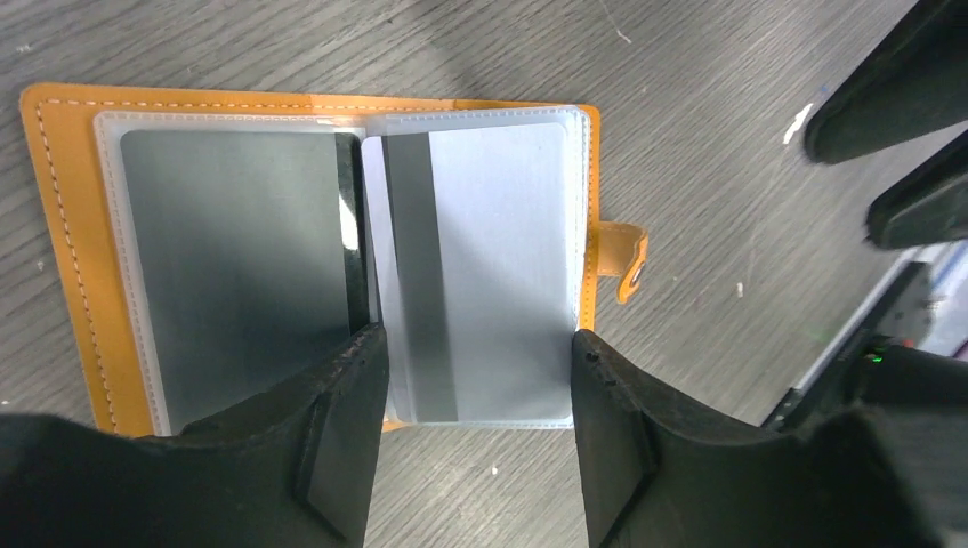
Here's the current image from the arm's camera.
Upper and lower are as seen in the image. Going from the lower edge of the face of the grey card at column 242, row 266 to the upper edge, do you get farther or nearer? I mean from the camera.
Nearer.
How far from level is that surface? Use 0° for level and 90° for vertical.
4 degrees.
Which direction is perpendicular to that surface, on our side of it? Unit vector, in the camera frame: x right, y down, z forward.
[0.47, 0.17, -0.87]
